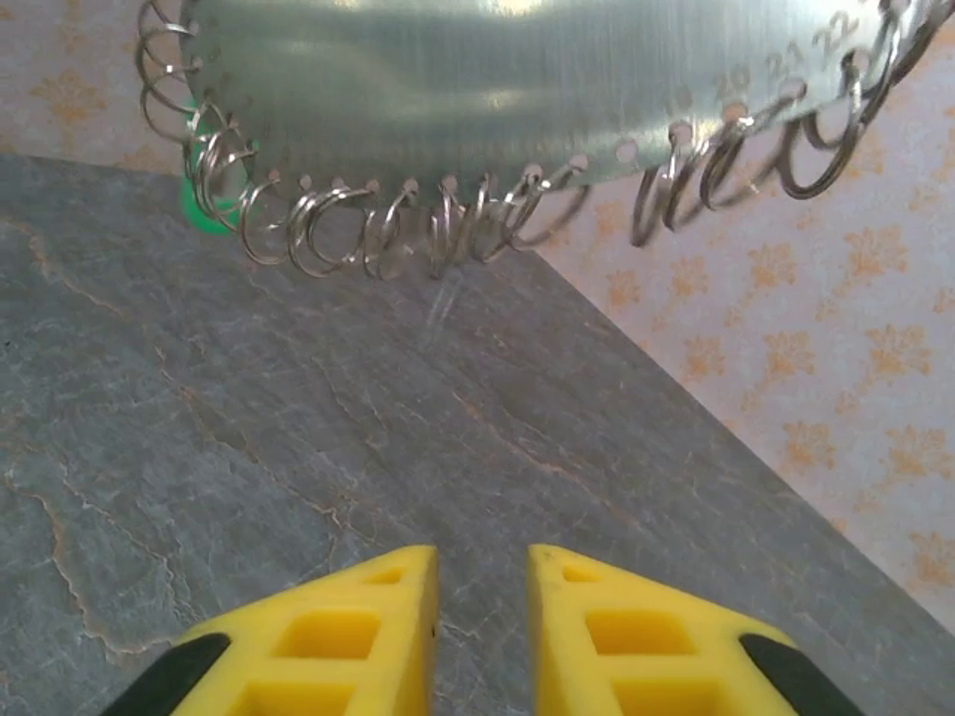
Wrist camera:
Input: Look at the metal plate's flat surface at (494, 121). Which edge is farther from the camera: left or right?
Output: The left edge
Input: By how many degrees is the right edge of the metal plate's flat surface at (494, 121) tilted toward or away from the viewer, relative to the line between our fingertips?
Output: 22° toward the viewer
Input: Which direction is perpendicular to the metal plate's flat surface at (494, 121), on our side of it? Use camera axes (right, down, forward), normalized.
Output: (-0.38, 0.13, -0.92)
